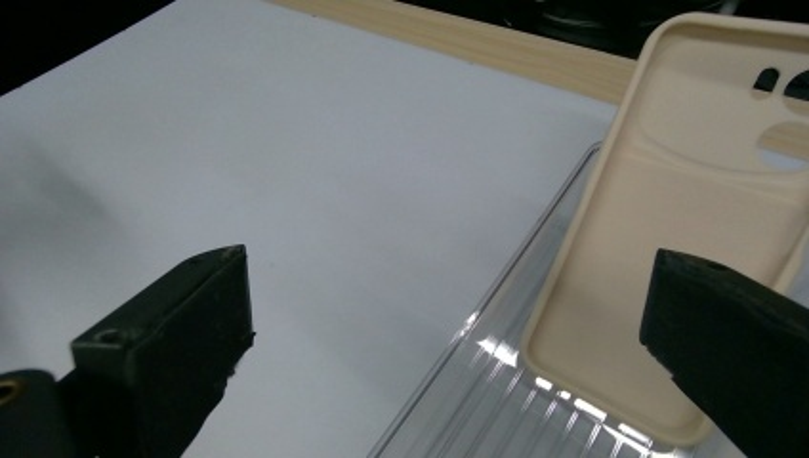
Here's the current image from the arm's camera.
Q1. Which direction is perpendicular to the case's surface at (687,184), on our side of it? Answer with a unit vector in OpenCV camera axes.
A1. x=-0.38, y=0.02, z=-0.92

